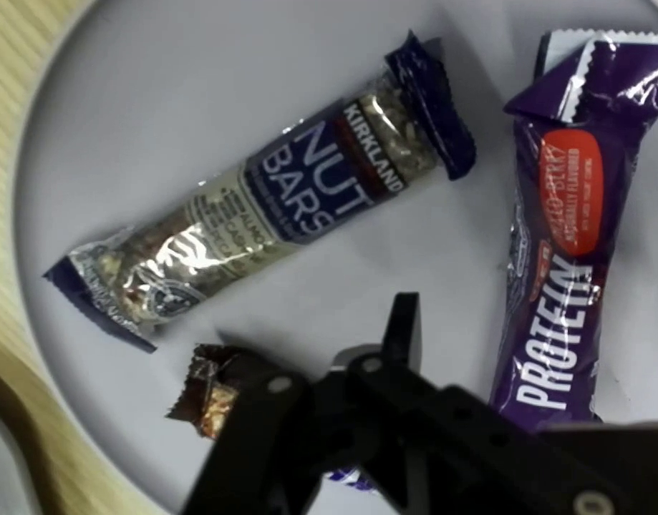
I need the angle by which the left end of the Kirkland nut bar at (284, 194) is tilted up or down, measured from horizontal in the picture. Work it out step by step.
Ends: left (77, 314); right (458, 94)
Result: down by 30 deg
